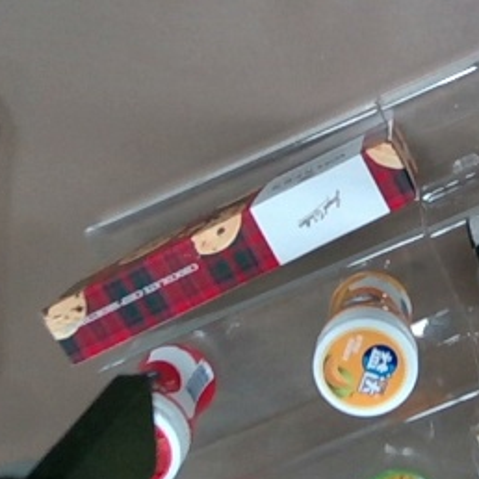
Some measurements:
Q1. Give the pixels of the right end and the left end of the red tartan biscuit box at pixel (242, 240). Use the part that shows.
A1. (410, 156) and (51, 336)

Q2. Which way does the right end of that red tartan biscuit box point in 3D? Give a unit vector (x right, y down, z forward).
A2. x=0.85, y=-0.42, z=-0.32

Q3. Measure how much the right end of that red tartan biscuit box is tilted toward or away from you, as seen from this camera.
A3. 20 degrees toward

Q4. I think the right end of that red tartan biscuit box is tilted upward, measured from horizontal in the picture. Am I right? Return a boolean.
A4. true

